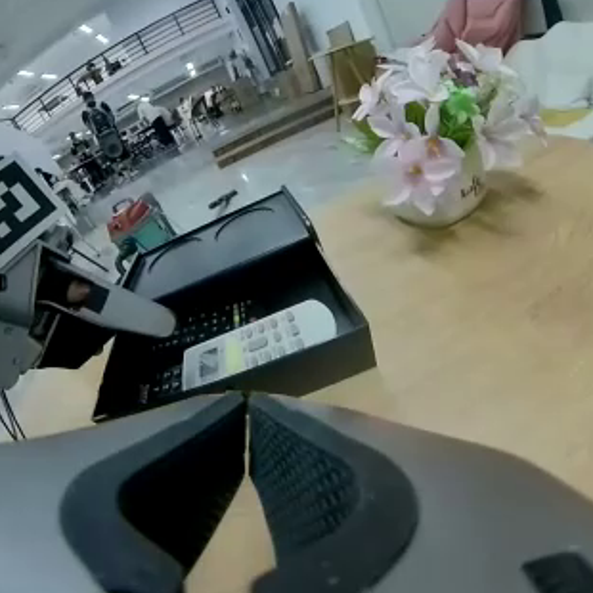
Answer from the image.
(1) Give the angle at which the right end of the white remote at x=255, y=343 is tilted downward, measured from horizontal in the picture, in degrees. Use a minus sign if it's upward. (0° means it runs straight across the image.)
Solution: -21
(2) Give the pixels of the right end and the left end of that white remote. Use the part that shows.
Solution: x=331, y=312 and x=177, y=372
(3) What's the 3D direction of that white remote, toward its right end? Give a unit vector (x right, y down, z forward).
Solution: (0.92, -0.40, -0.01)
